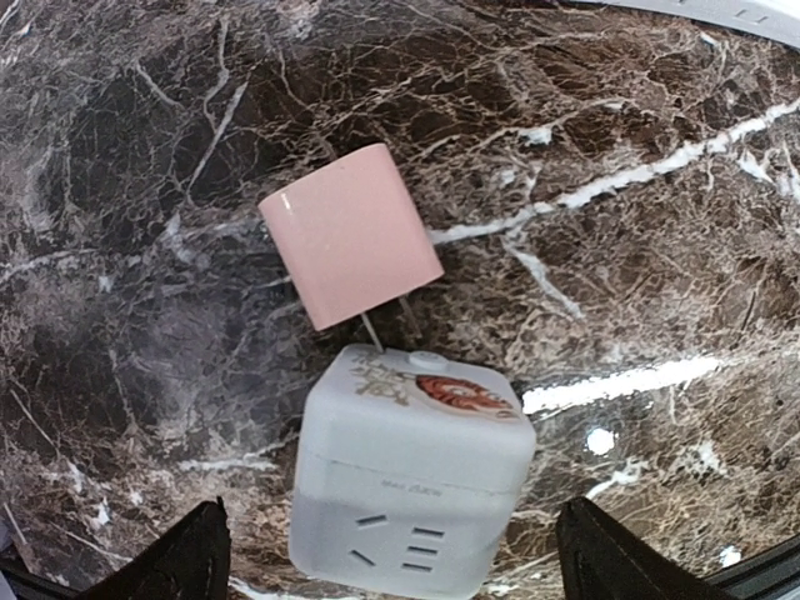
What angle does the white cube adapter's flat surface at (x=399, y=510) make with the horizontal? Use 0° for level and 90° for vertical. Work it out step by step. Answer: Normal (right, down, forward): x=-0.05, y=0.10, z=-0.99
Up: x=-0.06, y=0.14, z=-0.99
Result: 2°
